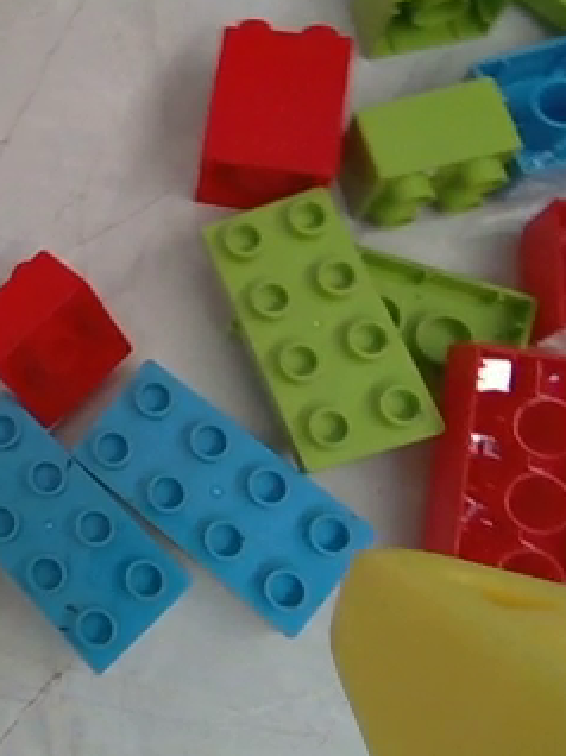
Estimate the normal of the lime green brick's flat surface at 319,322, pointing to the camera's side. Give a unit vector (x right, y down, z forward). x=0.12, y=-0.16, z=-0.98
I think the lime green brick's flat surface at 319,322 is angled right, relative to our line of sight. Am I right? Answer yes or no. yes
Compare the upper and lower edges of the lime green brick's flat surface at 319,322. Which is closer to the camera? lower
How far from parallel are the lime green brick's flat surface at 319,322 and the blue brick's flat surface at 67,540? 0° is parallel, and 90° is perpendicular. 1°
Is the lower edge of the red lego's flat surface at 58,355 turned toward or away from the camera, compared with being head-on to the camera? away
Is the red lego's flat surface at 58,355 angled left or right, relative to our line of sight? right
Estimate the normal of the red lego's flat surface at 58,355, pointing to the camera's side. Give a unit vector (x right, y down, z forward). x=0.69, y=0.51, z=-0.51
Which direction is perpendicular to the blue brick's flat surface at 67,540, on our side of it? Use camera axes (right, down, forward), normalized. x=0.14, y=-0.17, z=-0.98
